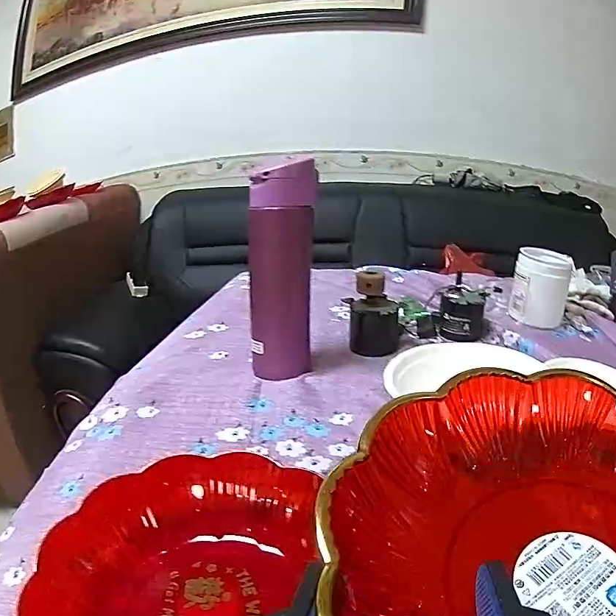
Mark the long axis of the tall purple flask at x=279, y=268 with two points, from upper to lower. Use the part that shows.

x=279, y=158 and x=285, y=380

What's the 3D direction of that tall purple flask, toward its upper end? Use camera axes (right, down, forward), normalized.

(-0.04, -0.98, -0.21)

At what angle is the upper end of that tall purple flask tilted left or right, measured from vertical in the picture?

2 deg left.

